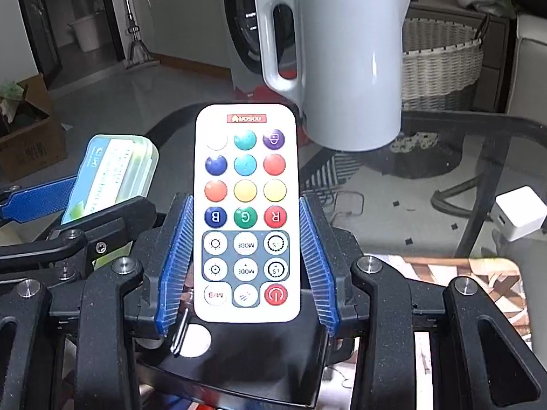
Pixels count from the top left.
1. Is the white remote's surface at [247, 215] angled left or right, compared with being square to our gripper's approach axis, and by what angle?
1° right
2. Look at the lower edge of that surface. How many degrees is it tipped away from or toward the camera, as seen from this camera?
6° toward
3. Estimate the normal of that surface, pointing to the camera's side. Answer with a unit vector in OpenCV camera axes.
[0.10, -0.13, -0.99]
